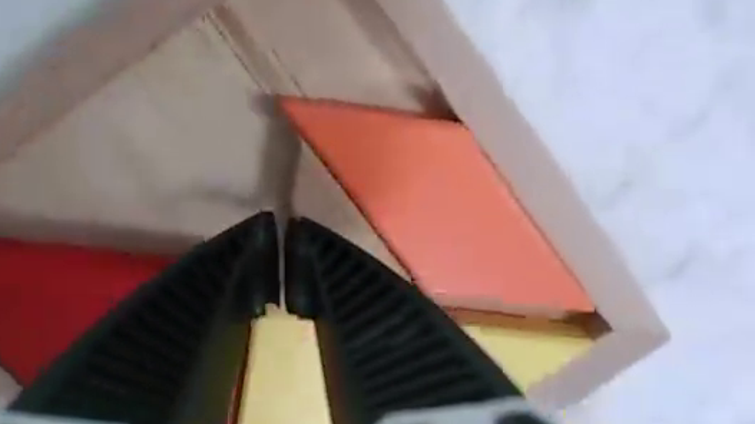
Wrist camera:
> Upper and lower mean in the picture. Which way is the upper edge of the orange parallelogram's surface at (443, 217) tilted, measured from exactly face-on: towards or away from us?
towards
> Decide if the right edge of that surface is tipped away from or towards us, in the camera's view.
away
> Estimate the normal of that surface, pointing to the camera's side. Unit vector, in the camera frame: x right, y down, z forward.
[0.13, 0.25, -0.96]
